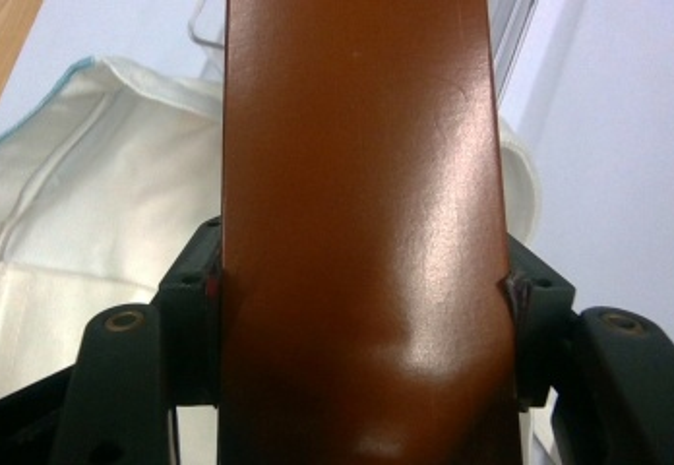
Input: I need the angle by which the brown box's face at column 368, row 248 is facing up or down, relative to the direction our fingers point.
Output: 27° up
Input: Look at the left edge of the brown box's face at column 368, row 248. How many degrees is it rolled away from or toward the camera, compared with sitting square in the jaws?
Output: 3° away
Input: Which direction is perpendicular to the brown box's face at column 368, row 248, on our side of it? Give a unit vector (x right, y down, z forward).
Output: (0.02, -0.16, -0.99)
